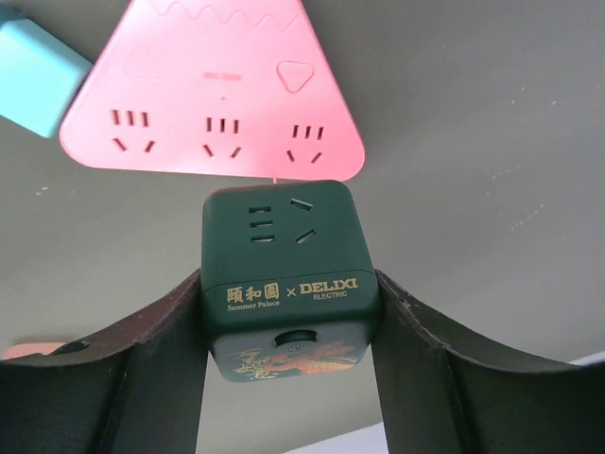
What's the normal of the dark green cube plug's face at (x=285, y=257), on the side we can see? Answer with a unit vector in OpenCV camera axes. [0.04, -0.58, -0.81]
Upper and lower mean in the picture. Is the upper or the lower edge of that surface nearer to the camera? lower
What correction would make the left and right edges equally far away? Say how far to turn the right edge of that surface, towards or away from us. 0°
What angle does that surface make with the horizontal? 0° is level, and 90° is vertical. 67°
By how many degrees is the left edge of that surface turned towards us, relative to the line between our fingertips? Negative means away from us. 1
